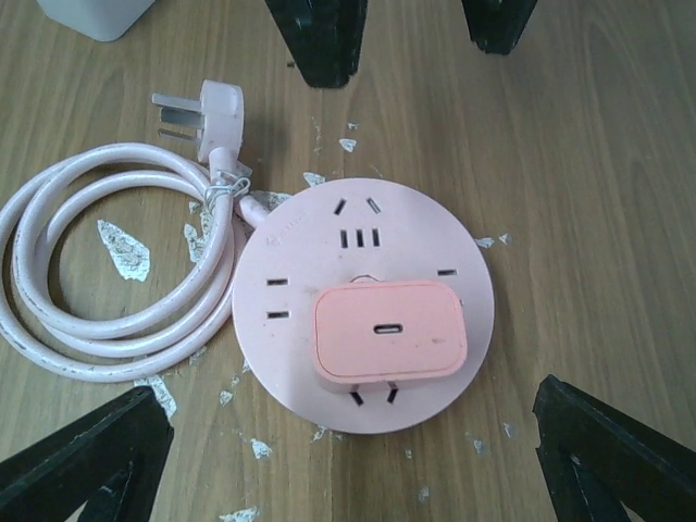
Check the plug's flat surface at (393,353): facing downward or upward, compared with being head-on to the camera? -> upward
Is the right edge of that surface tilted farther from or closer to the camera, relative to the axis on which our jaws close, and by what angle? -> farther from the camera by 5 degrees
